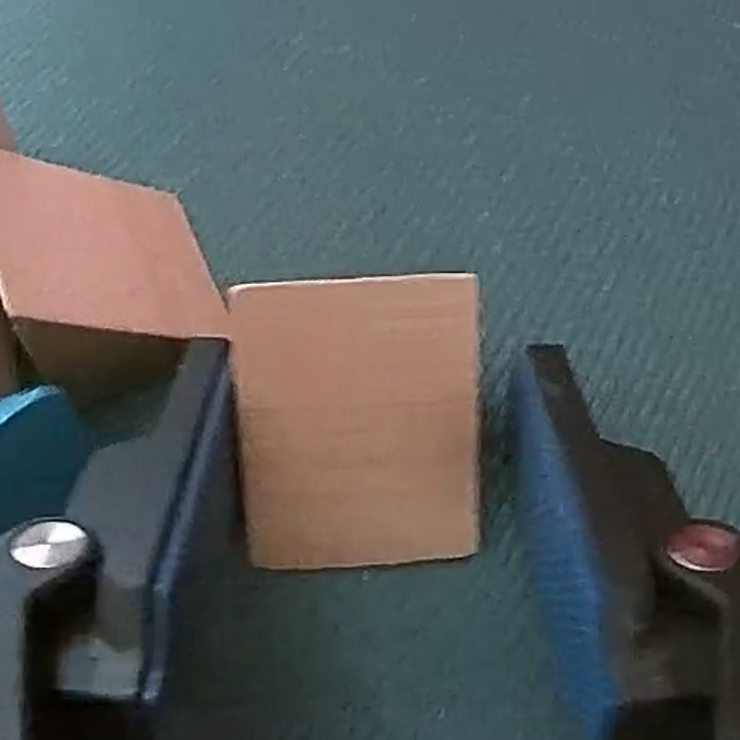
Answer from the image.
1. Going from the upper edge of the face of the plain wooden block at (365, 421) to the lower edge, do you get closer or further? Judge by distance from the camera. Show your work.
Normal (right, down, forward): x=0.02, y=0.21, z=-0.98
Result: Further.
